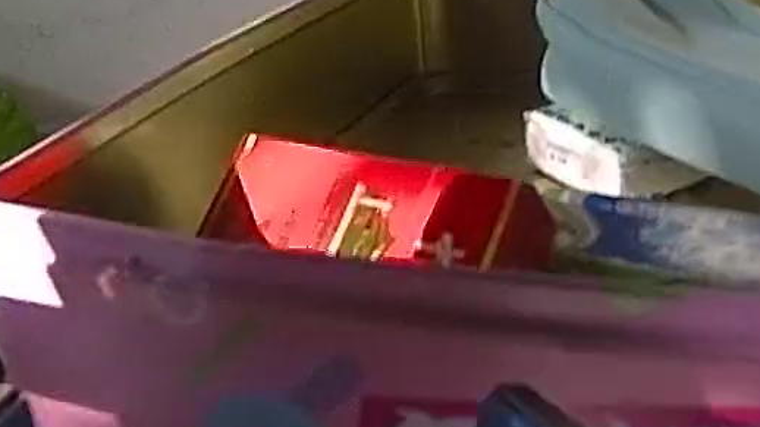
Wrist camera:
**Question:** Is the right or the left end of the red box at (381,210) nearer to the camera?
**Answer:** The right end

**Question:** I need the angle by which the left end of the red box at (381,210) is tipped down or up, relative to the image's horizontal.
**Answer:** Up by 9°

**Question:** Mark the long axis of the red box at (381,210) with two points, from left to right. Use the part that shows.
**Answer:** (209,182) and (553,238)

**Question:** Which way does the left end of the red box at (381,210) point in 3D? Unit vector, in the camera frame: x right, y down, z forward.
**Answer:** (-0.86, -0.14, 0.50)

